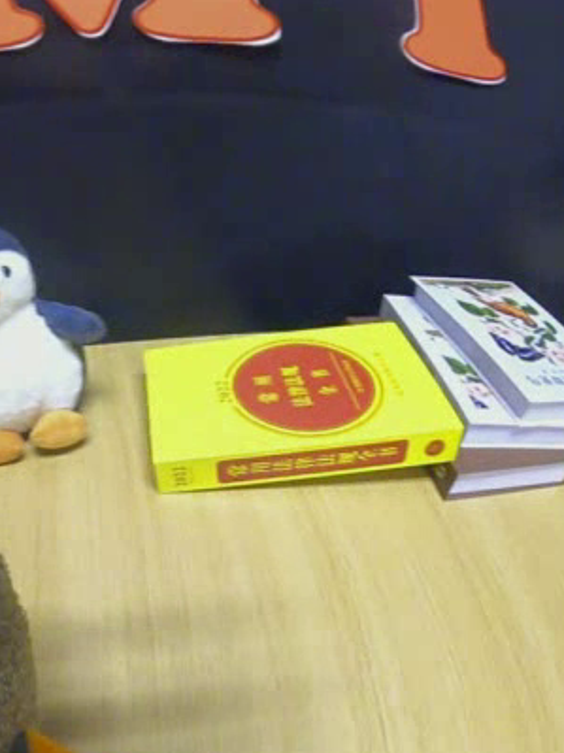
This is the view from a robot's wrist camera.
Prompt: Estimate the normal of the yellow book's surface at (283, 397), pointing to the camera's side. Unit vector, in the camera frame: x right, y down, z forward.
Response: [-0.01, -0.79, -0.61]

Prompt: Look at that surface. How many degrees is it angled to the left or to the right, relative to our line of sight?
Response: 0°

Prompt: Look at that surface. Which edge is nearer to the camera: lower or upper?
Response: lower

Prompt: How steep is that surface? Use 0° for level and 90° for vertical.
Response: 7°

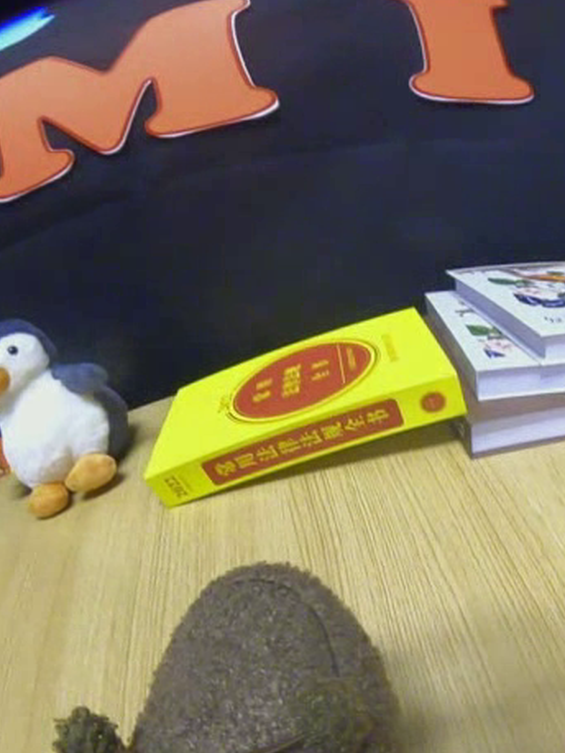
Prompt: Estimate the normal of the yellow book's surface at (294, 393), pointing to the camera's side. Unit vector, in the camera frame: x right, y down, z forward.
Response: [-0.40, -0.83, -0.40]

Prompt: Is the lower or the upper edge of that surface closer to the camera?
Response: lower

